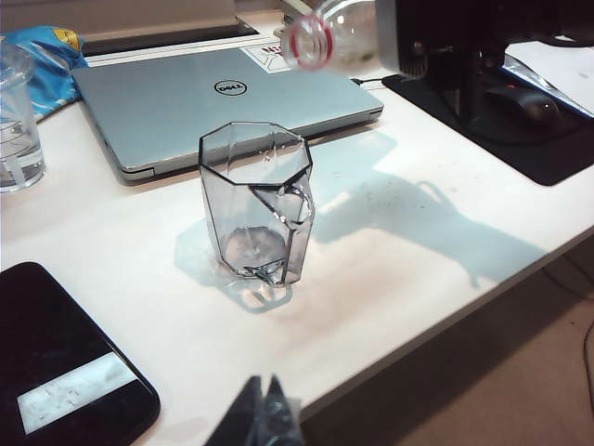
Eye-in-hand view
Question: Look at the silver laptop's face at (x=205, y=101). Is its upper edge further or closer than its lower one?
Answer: Further.

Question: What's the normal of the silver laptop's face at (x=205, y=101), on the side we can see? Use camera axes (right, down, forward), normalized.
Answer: (0.09, -0.72, -0.69)

